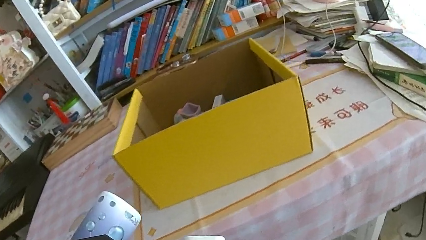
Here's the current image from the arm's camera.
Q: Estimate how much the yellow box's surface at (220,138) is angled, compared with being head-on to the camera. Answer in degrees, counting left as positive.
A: -11
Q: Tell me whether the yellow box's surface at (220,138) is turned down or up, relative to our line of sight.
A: Down.
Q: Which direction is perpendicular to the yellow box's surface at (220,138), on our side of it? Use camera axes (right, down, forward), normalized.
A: (0.13, 0.50, -0.86)
